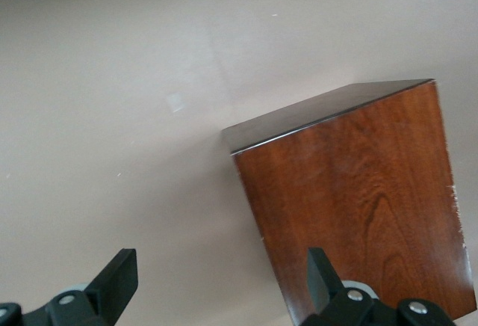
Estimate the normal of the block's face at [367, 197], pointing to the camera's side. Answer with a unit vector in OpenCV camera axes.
x=0.12, y=0.23, z=-0.97
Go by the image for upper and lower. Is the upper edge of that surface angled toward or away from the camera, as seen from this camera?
Toward
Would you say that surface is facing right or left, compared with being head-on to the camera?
Right
